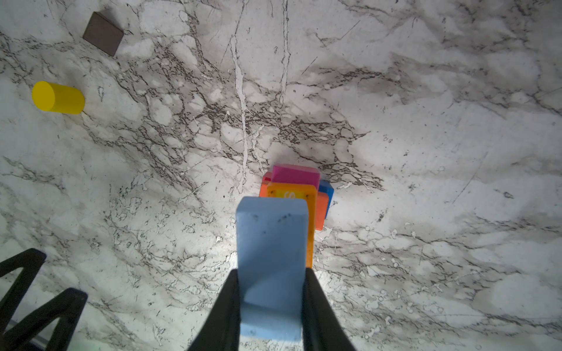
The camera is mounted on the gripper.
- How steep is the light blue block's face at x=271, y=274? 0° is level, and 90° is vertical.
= 5 degrees
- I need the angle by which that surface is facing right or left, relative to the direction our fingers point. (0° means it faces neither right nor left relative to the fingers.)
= 5 degrees left
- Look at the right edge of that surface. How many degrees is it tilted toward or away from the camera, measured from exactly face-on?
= 6 degrees toward
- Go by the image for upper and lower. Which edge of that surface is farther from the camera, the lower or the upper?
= lower
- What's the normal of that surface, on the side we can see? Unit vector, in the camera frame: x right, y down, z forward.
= x=-0.04, y=0.20, z=-0.98
